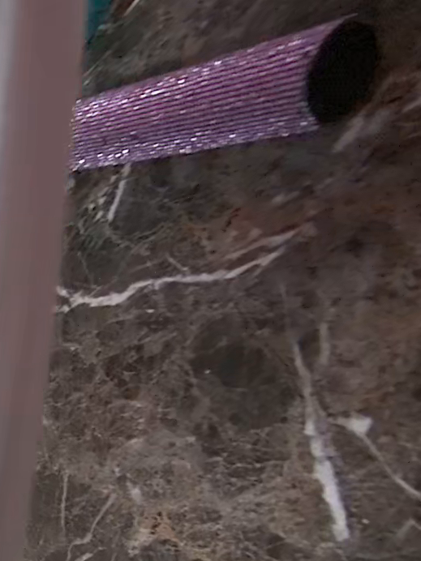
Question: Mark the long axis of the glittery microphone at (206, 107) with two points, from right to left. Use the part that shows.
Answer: (378, 64) and (72, 141)

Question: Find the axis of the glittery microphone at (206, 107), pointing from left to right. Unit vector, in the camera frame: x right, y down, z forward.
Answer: x=0.70, y=0.14, z=-0.70

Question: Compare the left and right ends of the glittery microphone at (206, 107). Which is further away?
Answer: left

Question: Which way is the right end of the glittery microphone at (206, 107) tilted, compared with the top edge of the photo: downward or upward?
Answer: up

